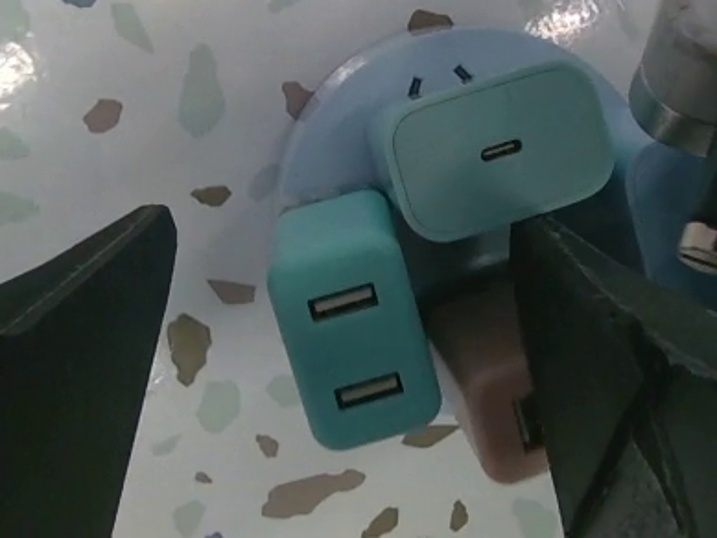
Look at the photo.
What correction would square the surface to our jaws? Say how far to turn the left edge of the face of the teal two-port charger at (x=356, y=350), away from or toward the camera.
turn it away from the camera by 5°
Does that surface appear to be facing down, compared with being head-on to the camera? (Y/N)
Y
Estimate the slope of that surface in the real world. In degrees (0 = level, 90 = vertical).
8°
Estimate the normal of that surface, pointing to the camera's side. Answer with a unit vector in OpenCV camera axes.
x=0.08, y=0.33, z=-0.94
